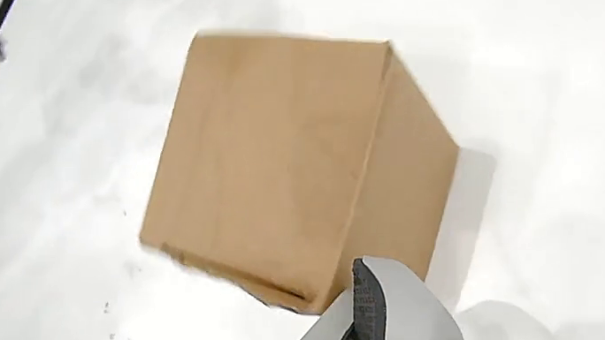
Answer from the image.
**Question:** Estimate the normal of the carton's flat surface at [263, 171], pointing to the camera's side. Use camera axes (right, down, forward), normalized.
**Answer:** x=-0.54, y=-0.25, z=-0.81

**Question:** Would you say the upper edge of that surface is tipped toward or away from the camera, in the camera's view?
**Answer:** away from the camera

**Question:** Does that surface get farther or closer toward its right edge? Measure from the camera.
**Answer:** closer

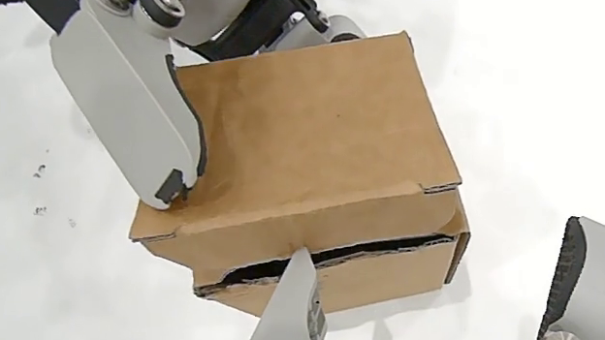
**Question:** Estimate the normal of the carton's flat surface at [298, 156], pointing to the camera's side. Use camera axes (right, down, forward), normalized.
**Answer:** x=-0.28, y=-0.56, z=-0.78

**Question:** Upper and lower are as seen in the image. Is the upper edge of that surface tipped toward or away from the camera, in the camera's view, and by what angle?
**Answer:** 37 deg away from the camera

